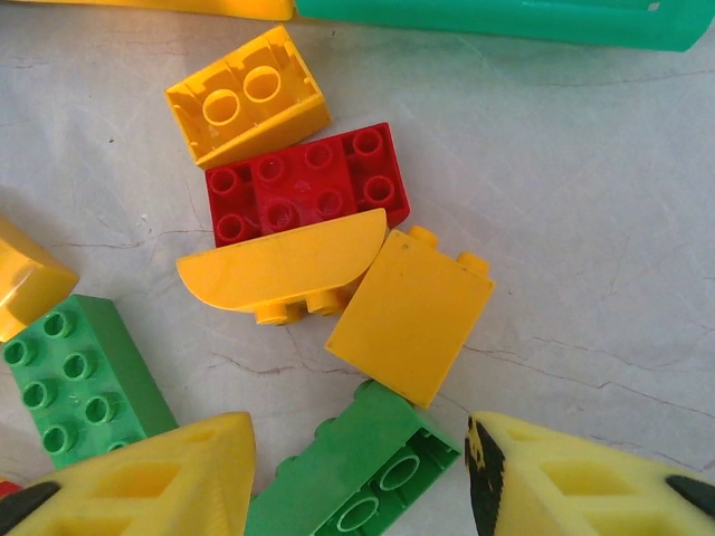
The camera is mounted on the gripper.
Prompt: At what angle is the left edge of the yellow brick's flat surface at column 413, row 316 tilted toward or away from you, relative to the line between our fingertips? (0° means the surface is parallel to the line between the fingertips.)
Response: away from me by 6 degrees

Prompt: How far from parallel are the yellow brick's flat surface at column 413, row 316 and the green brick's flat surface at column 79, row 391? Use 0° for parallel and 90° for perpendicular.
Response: 0 degrees

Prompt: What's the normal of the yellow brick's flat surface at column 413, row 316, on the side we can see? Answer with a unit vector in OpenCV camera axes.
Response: (-0.11, -0.19, -0.98)

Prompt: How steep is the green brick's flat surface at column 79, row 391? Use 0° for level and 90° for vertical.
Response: 1 degree

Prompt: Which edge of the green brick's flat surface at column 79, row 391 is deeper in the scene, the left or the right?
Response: the left edge

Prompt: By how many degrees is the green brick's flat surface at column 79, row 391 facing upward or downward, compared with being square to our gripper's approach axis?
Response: upward by 37 degrees

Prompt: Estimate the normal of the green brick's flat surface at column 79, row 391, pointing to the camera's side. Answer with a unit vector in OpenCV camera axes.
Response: (-0.12, -0.19, -0.97)

